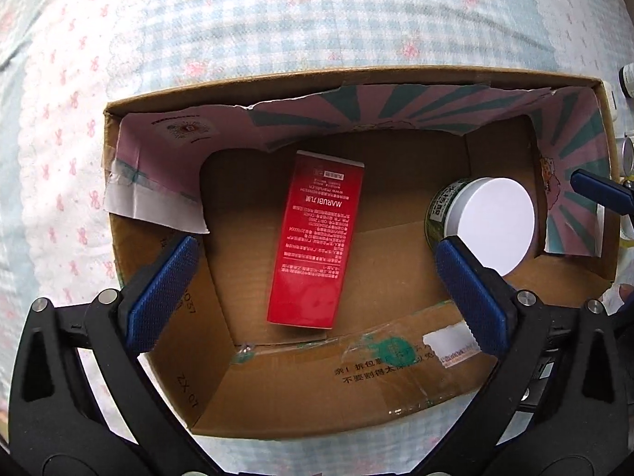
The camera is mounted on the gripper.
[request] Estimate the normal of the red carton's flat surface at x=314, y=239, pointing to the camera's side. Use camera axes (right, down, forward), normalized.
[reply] x=0.14, y=0.14, z=-0.98
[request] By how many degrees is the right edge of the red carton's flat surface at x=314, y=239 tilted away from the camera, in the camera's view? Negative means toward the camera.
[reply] 8
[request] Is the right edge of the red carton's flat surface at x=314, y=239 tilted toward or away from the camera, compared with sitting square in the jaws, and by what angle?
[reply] Away from the camera by 7°.
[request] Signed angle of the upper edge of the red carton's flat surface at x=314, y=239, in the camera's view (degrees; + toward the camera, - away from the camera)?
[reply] 8
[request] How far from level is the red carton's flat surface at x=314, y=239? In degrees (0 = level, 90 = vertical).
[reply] 5°.
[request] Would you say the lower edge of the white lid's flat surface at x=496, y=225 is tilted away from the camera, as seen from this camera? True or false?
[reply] True.
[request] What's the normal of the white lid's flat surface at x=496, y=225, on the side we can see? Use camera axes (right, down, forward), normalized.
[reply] x=0.03, y=0.20, z=-0.98
